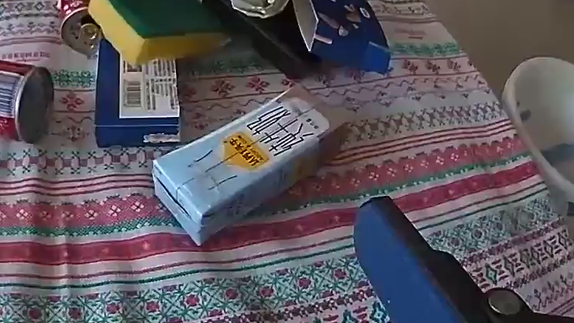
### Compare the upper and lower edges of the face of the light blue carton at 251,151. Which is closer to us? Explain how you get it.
Normal (right, down, forward): [0.18, -0.58, -0.80]
Result: lower

